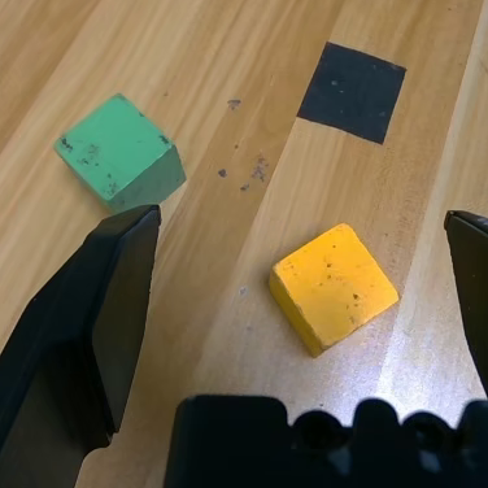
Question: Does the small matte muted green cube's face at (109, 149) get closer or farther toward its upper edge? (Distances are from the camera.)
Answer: Farther.

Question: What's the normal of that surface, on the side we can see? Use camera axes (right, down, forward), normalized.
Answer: [-0.02, -0.27, -0.96]

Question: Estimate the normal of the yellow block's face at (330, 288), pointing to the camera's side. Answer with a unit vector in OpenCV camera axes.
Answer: [-0.05, -0.31, -0.95]

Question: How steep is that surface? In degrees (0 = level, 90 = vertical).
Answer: 2 degrees.

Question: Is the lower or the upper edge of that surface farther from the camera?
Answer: The upper edge.

